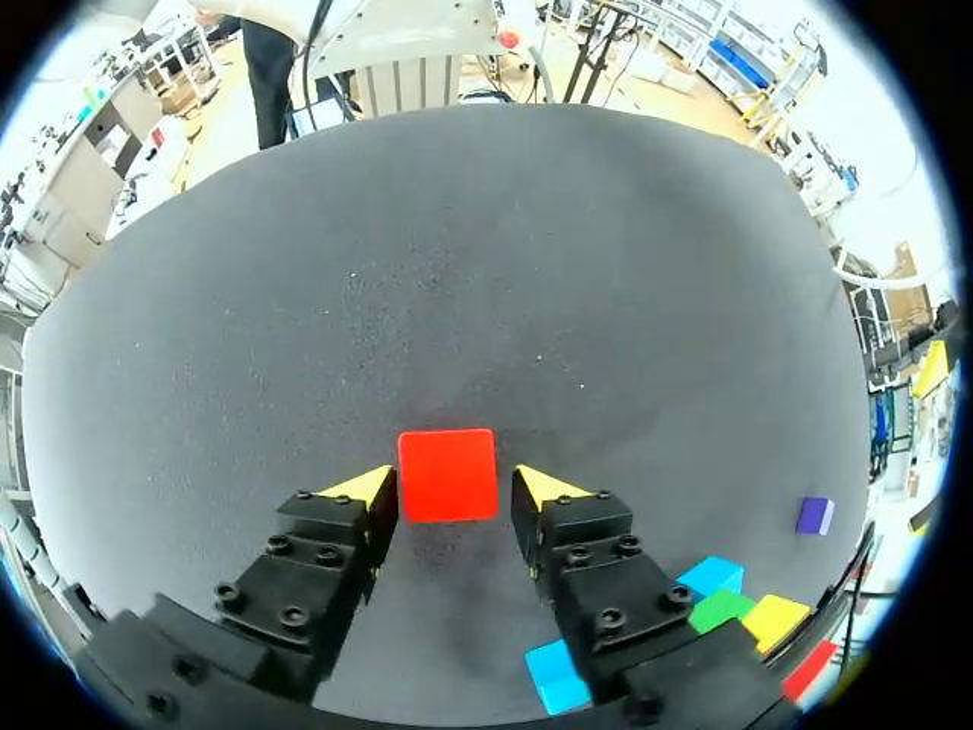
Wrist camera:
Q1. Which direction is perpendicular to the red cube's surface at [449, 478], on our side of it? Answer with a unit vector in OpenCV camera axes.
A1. x=0.14, y=-0.19, z=-0.97

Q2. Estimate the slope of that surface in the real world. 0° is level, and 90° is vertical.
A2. 1°

